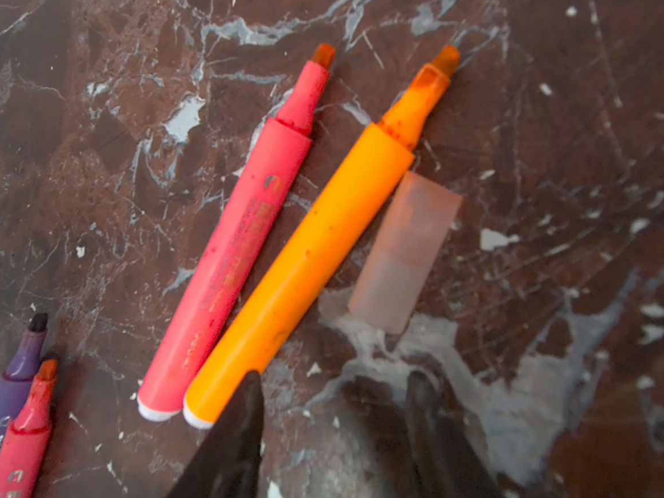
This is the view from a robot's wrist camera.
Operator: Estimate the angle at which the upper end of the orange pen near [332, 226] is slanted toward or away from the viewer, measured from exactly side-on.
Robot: toward by 20 deg
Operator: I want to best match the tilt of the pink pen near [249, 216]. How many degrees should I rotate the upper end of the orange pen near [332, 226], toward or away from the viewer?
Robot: turn it away from the viewer by 5 deg
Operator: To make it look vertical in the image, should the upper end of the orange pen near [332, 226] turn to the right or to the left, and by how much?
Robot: turn it left by 35 deg
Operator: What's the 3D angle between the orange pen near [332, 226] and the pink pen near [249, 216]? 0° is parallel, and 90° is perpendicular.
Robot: 10 deg
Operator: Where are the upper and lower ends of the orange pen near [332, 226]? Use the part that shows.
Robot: [456, 49] and [191, 424]
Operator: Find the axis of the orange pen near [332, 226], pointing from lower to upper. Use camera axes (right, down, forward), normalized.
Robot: x=0.58, y=-0.75, z=-0.30
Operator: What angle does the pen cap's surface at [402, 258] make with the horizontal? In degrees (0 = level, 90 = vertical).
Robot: 1 deg
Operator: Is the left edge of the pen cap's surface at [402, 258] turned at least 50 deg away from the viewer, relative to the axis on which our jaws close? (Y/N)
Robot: N
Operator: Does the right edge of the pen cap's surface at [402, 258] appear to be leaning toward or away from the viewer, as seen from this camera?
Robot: toward
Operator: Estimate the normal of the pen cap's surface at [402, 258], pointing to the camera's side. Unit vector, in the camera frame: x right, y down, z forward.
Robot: x=-0.45, y=0.03, z=-0.89
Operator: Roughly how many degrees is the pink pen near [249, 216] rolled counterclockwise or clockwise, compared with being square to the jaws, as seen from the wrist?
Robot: CW by 30 deg
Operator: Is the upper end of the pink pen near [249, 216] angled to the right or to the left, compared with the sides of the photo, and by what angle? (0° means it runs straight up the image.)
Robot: right by 26 deg
